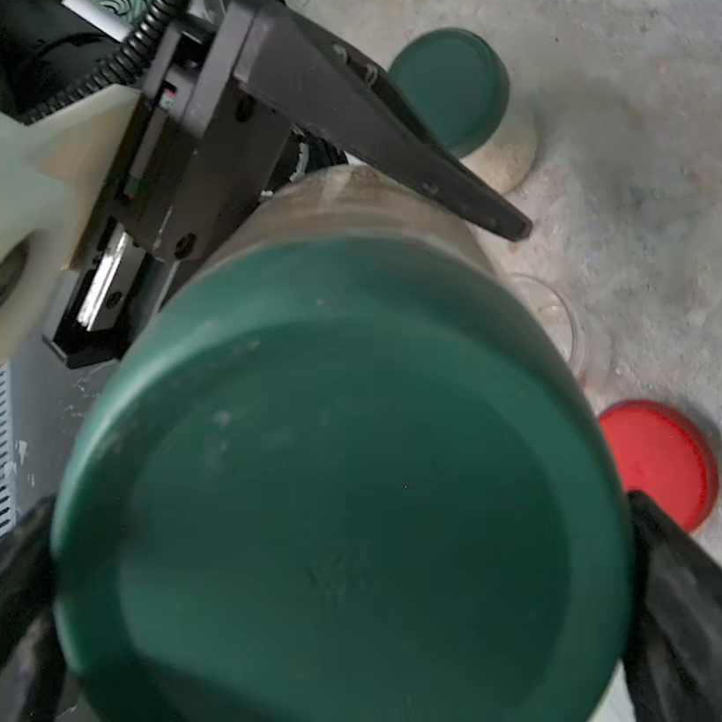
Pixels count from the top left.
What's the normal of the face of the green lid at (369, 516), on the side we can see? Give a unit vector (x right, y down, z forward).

(0.03, 0.39, -0.92)

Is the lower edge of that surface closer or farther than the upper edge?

Farther.

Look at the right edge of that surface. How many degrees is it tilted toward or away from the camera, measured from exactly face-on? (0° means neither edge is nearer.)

3° away from the camera.

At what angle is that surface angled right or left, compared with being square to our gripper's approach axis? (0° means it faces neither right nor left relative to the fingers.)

0°.

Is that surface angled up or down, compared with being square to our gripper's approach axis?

Up.

